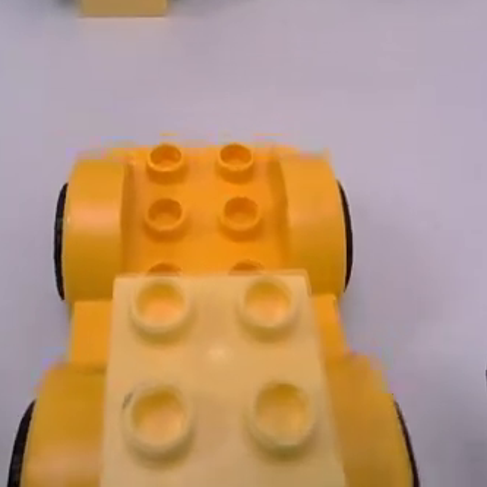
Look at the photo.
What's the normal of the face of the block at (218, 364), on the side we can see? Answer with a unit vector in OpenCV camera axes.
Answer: x=0.07, y=-0.57, z=-0.82
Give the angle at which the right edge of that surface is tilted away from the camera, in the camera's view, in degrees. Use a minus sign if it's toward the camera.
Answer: 3
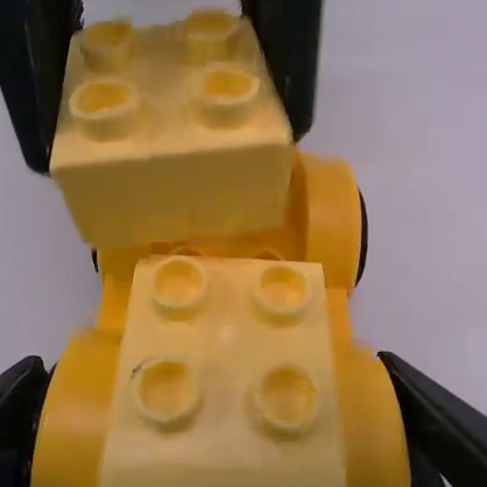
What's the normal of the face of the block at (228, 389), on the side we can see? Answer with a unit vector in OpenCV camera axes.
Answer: x=0.01, y=-0.55, z=-0.83
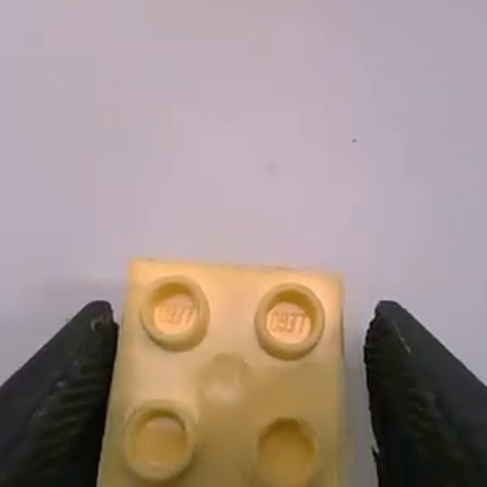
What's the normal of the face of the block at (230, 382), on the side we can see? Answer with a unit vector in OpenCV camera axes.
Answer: x=-0.02, y=-0.22, z=-0.97
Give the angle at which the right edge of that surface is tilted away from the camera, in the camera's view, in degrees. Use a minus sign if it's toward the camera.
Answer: -2
